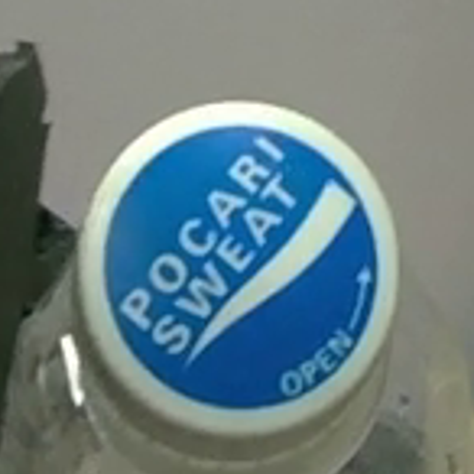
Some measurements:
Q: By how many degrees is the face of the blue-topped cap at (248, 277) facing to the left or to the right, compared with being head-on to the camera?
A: to the left by 1°
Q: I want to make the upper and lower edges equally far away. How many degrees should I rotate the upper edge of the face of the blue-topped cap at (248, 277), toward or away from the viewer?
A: turn it away from the viewer by 4°
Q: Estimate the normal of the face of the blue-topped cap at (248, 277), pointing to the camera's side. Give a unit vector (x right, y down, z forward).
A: (-0.02, 0.05, -1.00)
